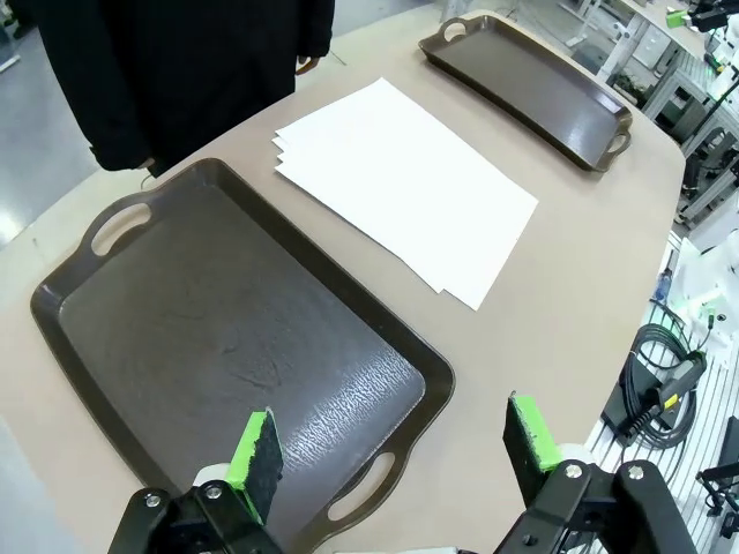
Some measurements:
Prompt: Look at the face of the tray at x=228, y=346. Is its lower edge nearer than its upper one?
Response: Yes.

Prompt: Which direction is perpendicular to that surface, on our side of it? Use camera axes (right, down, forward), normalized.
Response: (0.17, -0.44, -0.88)

